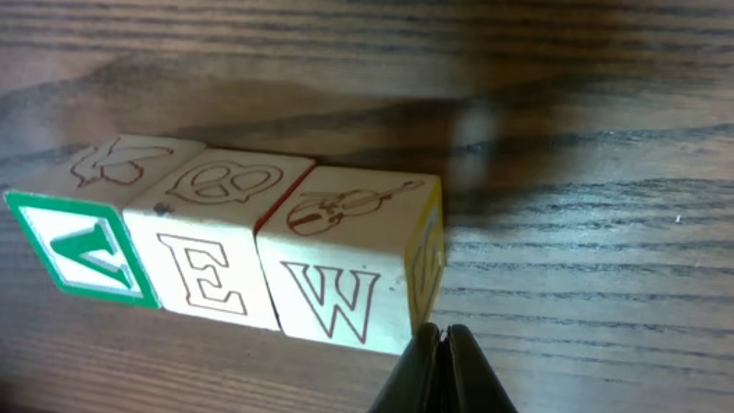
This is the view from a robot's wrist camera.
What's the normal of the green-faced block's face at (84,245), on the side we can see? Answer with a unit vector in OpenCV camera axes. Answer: x=-0.35, y=0.52, z=-0.78
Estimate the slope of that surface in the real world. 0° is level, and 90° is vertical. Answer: 1°.
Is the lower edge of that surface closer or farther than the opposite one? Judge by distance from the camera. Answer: Farther.
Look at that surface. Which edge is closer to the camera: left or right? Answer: The right edge.
